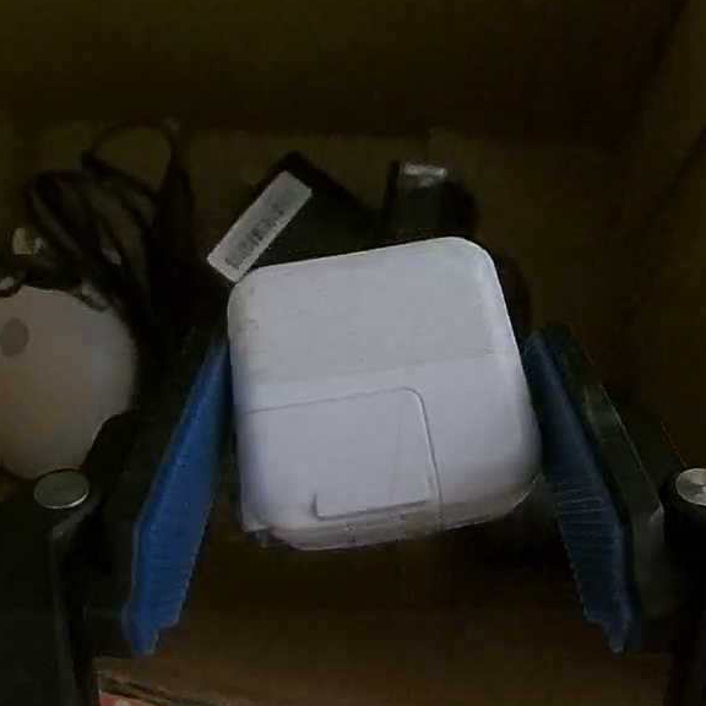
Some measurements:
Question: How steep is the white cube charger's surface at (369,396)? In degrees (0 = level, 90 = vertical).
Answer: 16 deg.

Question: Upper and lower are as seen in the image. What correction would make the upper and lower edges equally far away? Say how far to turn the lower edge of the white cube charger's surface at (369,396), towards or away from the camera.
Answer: Turn it 19 deg away from the camera.

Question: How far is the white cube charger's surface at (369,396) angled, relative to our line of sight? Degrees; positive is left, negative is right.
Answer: 2

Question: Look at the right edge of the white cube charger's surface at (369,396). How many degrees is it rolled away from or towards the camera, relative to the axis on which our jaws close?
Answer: 2 deg towards.

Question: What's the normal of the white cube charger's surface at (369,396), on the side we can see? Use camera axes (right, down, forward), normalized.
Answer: (-0.05, -0.38, -0.92)

